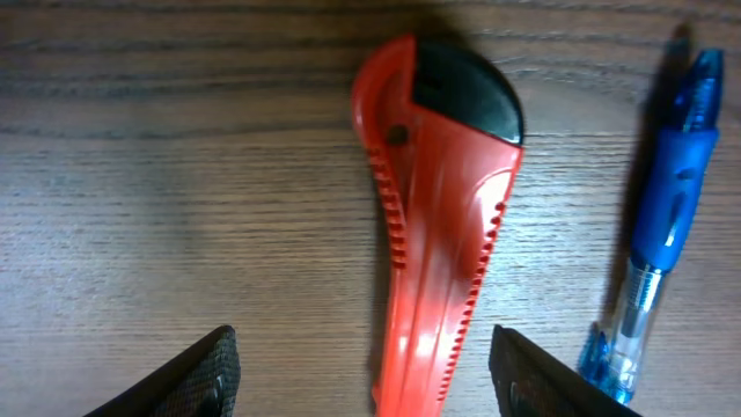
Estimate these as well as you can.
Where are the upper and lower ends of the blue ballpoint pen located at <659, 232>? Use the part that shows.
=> <717, 50> and <607, 396>
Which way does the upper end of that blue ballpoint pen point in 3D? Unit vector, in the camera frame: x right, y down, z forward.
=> (-0.12, -0.86, -0.50)
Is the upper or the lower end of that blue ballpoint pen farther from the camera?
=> lower
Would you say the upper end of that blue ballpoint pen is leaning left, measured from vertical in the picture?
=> no
